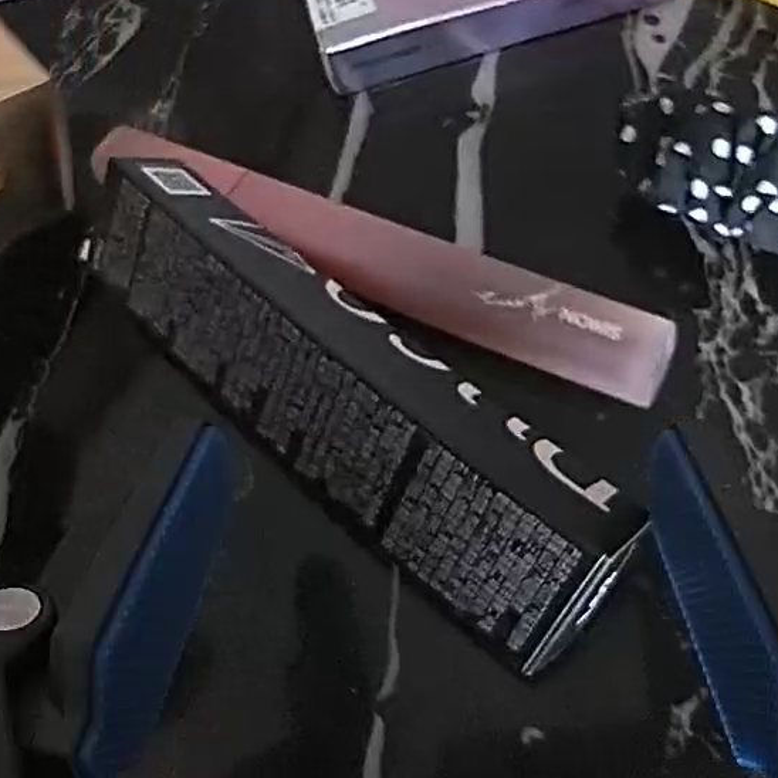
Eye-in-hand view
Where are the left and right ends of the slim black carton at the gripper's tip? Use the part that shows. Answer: (x=99, y=179) and (x=599, y=604)
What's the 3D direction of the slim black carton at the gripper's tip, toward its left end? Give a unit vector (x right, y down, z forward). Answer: x=-0.72, y=-0.59, z=0.38
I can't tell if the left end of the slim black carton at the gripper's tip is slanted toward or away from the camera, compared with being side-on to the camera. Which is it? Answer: Away.
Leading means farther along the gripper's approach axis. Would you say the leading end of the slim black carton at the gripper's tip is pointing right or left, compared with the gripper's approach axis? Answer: Left.
